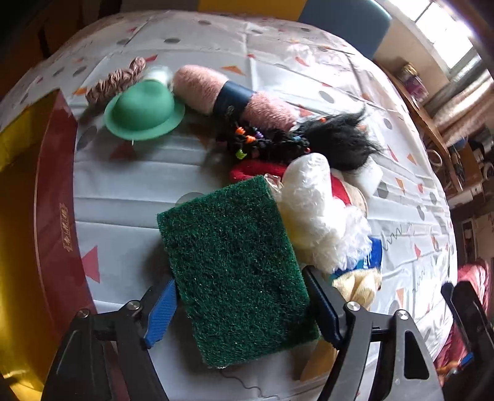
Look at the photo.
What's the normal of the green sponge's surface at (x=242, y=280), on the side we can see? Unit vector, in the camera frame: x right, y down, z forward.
[-0.04, -0.28, -0.96]
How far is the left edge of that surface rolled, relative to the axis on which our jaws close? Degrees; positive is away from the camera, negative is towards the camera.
4
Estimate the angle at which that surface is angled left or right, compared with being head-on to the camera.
Left by 4 degrees
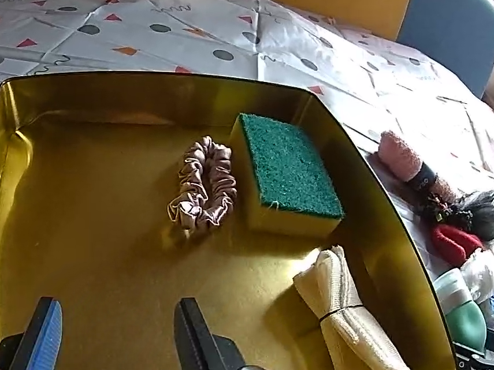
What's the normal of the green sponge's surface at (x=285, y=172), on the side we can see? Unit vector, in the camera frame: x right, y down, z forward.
[0.37, -0.67, -0.64]
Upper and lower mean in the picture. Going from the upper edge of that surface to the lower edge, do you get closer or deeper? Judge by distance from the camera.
Closer
